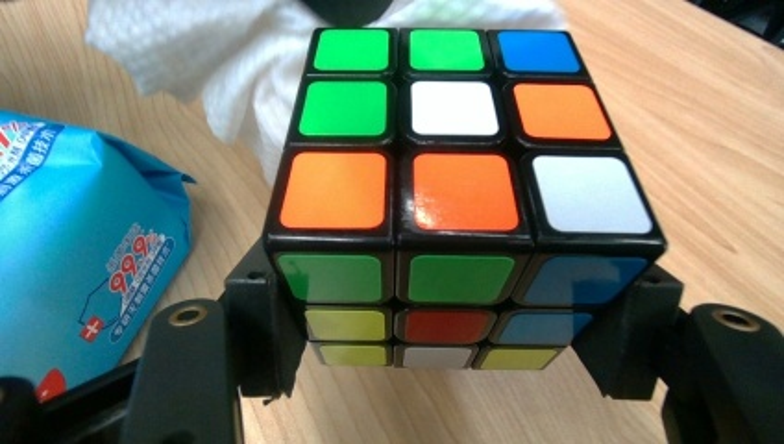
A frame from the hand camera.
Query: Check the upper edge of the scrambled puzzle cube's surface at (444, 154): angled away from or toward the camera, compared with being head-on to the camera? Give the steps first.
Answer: Normal (right, down, forward): x=0.01, y=-0.54, z=-0.84
Result: Away from the camera
